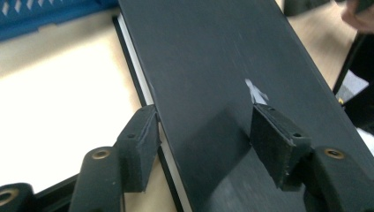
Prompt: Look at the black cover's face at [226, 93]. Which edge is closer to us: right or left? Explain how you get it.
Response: Normal (right, down, forward): [0.25, -0.37, -0.89]
Result: left

